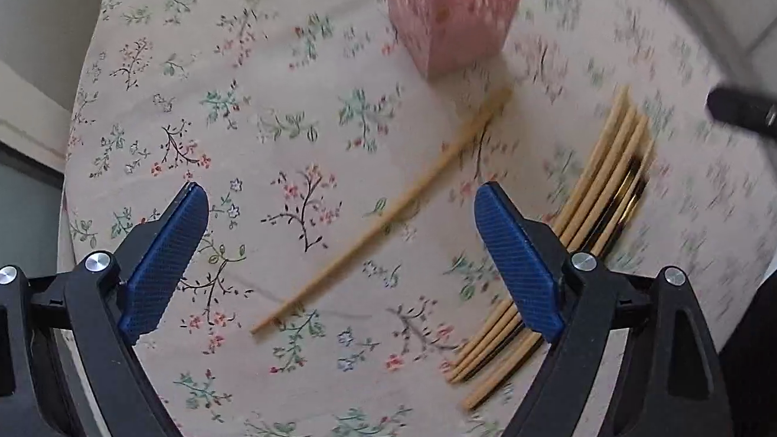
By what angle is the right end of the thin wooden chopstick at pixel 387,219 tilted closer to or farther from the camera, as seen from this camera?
farther from the camera by 7°

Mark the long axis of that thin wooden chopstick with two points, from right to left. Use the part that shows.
507,88 and 253,334

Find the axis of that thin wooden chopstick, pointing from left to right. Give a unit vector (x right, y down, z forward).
(0.71, -0.70, 0.10)

